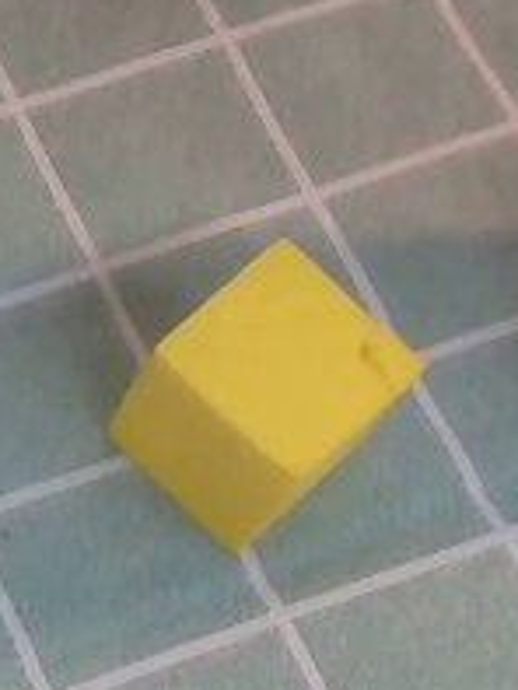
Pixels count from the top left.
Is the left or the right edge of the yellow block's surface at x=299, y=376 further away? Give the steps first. Normal (right, down, forward): x=0.29, y=-0.45, z=-0.85
Result: right
